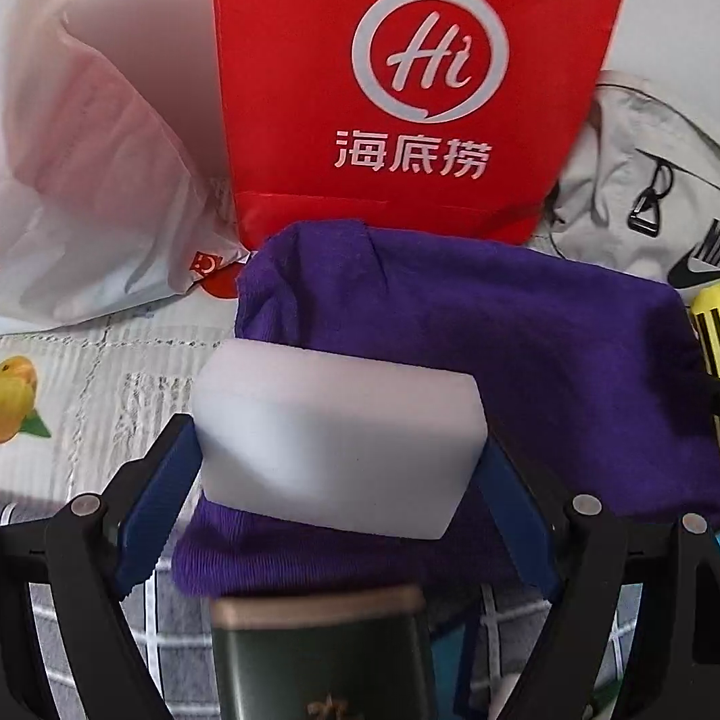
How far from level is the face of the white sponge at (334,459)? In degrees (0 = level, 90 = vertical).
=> 53°
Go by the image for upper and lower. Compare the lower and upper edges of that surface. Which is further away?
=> lower
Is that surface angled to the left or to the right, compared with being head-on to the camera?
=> left
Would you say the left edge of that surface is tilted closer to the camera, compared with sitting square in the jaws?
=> nope
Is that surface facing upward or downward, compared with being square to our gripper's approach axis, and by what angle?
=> 0°
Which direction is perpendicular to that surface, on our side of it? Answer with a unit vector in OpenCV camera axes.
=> [-0.08, 0.38, -0.92]
